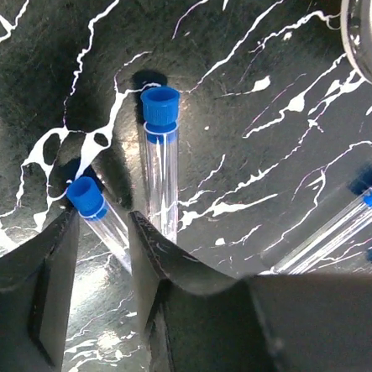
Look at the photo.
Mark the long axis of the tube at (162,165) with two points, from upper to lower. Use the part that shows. (159,86) and (164,243)
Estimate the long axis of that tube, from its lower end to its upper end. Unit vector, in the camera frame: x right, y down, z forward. x=0.03, y=-0.64, z=-0.77
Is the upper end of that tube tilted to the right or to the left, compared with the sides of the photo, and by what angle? 2 degrees left
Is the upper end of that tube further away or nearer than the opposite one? nearer
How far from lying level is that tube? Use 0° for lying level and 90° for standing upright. 9 degrees
